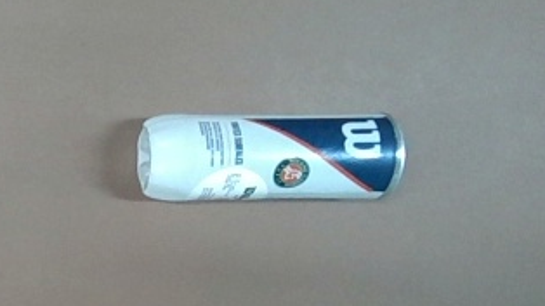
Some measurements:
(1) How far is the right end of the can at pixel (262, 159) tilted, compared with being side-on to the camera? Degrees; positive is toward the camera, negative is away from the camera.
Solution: -20
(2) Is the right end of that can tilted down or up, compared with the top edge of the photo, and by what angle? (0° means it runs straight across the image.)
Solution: 0°.
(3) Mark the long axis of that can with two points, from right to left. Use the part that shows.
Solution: (403, 160) and (137, 158)
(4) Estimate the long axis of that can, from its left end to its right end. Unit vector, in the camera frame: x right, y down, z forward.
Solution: x=0.94, y=0.03, z=0.35
